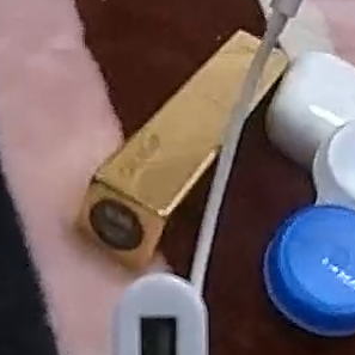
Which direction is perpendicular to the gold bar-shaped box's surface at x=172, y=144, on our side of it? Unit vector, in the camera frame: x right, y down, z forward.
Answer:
x=0.29, y=-0.68, z=-0.68
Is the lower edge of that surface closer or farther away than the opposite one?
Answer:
closer
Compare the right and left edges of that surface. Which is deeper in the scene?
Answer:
right
